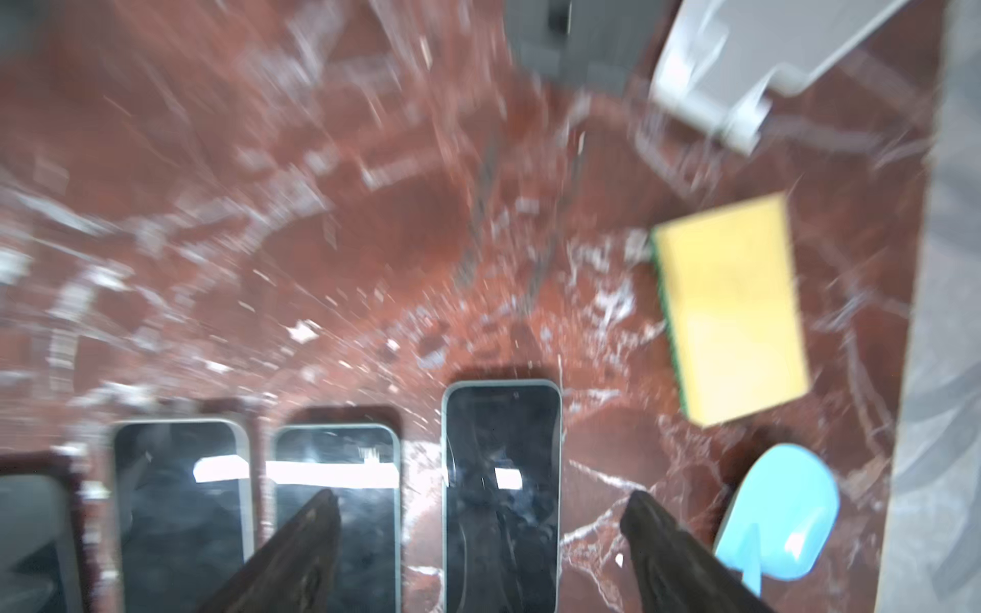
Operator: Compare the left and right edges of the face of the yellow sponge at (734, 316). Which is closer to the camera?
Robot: the left edge
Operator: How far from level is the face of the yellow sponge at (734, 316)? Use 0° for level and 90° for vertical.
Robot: 2°
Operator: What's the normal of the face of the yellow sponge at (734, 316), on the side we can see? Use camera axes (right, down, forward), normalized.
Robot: (0.09, 0.06, -0.99)
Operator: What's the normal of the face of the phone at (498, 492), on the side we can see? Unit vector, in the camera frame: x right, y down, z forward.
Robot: (0.12, 0.05, -0.99)
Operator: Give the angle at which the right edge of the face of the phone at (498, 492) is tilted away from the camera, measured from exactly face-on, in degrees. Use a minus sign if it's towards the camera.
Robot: 9
